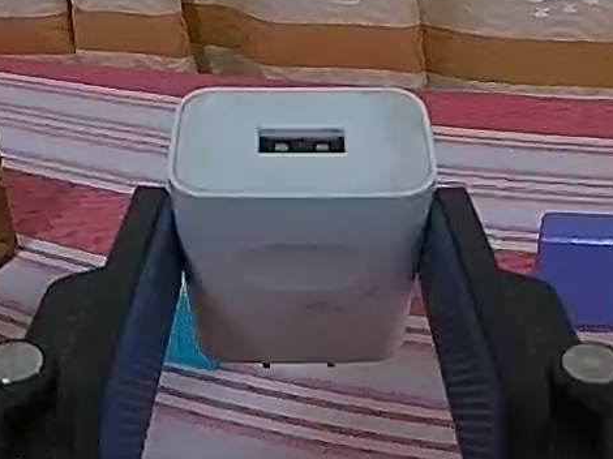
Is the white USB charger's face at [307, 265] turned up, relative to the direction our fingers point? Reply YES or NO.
NO
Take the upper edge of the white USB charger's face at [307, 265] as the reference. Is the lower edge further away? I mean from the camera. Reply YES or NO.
YES
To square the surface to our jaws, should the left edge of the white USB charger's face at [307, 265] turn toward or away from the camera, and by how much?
0 deg
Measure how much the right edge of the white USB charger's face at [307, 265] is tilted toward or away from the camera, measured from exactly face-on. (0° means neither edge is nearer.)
Away from the camera by 1 deg
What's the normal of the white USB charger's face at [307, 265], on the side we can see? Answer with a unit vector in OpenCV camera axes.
x=0.01, y=0.68, z=-0.73
